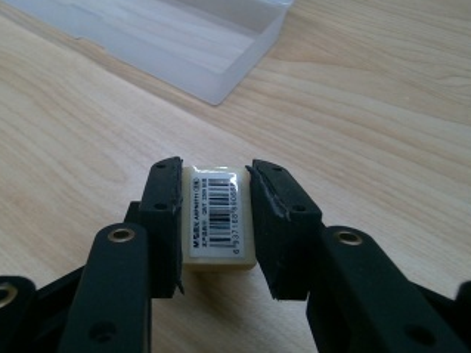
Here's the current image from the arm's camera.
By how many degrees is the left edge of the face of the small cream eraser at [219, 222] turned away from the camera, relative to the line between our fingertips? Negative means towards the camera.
-1
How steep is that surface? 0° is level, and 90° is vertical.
4°
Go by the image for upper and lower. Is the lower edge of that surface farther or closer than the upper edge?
closer
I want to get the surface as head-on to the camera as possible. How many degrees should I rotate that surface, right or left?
turn it left by 7°
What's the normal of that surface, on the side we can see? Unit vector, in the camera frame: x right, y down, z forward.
[0.16, -0.48, -0.86]
